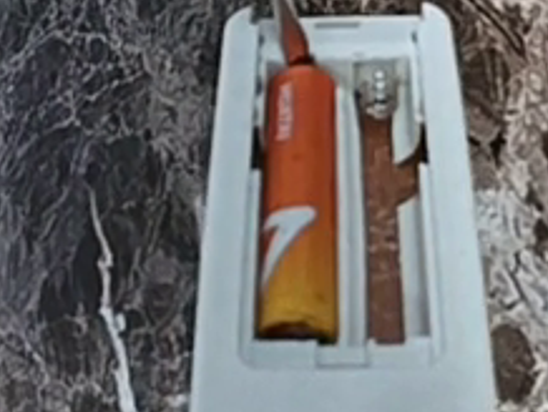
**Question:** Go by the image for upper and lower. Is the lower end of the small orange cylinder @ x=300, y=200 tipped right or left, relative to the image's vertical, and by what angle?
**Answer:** 2 degrees left

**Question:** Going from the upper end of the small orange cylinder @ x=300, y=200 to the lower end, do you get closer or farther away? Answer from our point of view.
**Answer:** closer

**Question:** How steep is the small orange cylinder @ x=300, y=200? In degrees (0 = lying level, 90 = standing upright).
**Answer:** 24 degrees

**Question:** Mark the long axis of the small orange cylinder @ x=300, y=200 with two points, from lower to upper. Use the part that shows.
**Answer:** x=295, y=341 and x=306, y=58

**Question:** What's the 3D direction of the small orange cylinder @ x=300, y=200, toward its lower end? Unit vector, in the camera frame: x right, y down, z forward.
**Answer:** [-0.05, 0.83, -0.56]

